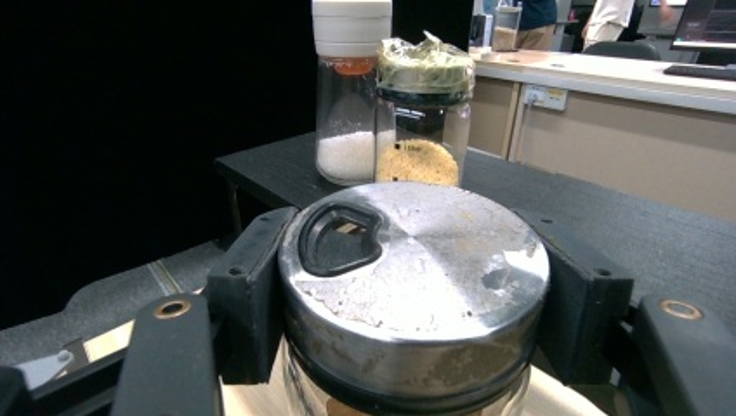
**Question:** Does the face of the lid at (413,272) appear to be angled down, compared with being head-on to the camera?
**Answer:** no

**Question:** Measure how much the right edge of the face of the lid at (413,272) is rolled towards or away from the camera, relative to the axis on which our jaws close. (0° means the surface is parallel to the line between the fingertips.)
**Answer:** 0°

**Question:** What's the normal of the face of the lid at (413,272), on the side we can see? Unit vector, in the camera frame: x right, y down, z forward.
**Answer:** x=0.00, y=-0.81, z=-0.59

